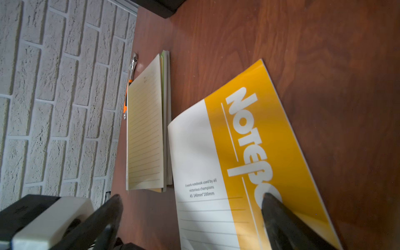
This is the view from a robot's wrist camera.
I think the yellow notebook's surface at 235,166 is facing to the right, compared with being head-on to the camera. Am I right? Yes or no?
no

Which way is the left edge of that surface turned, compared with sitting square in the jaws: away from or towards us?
away

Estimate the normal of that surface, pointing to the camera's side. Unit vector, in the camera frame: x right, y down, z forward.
(-0.73, -0.13, -0.67)

